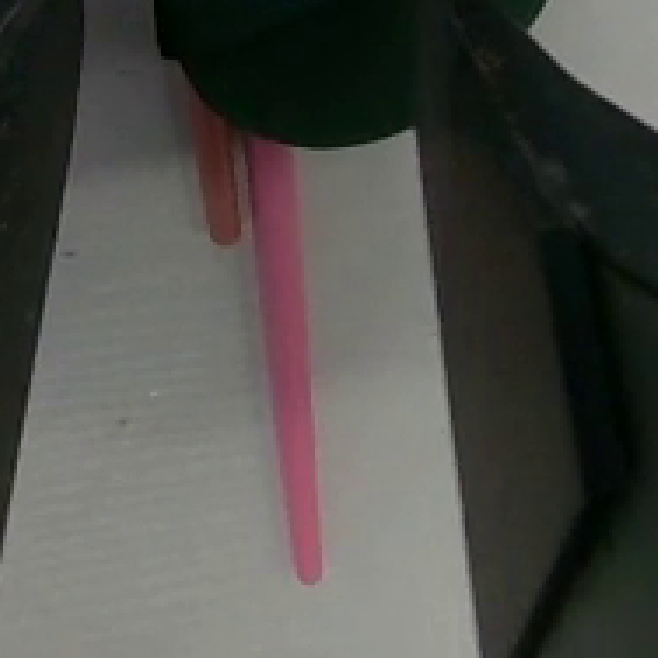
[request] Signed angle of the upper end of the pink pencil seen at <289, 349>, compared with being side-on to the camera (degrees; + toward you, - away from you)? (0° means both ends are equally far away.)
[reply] 41
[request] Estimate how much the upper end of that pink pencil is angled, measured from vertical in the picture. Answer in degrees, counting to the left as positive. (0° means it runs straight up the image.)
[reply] 5
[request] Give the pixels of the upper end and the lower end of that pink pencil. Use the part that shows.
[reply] <270, 136> and <310, 583>
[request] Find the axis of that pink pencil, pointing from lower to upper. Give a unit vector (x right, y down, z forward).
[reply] [-0.06, -0.77, -0.63]
